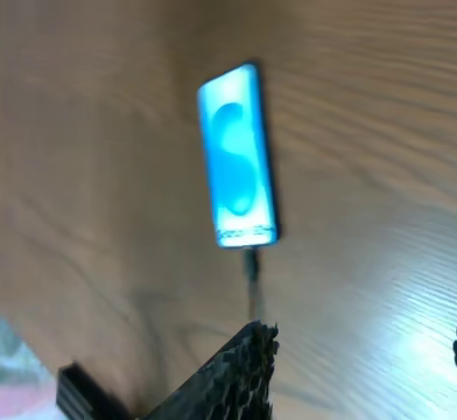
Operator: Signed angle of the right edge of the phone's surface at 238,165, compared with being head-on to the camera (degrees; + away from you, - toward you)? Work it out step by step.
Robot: Normal (right, down, forward): (-0.76, 0.07, -0.65)
Result: -48
